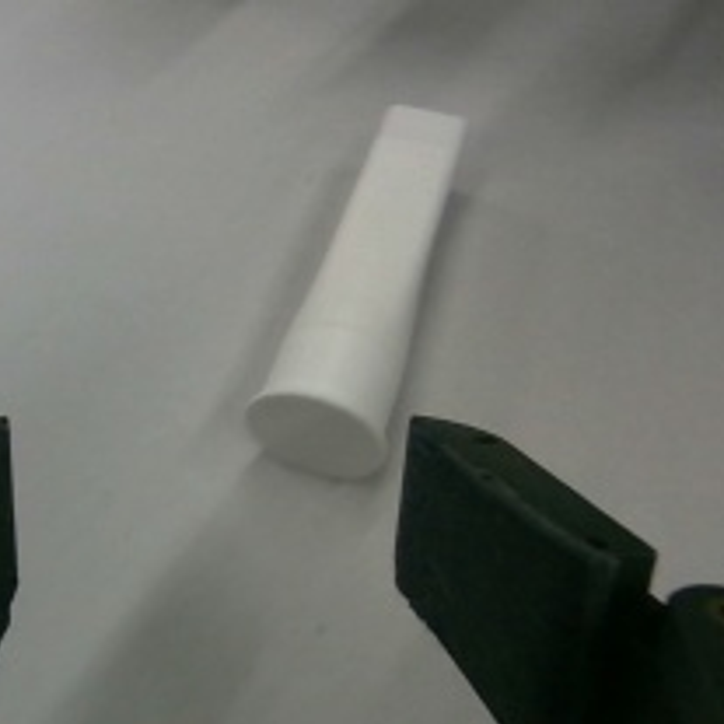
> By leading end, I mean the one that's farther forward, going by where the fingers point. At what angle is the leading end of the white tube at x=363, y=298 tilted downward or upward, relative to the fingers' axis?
Up by 42 degrees
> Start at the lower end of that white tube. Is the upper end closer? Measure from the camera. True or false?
False
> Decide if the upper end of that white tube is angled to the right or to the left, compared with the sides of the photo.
Right
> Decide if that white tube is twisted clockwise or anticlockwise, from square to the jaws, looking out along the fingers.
Clockwise
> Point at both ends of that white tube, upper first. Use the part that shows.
x=428, y=111 and x=304, y=467
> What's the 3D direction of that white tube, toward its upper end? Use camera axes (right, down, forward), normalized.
[0.24, -0.75, 0.61]
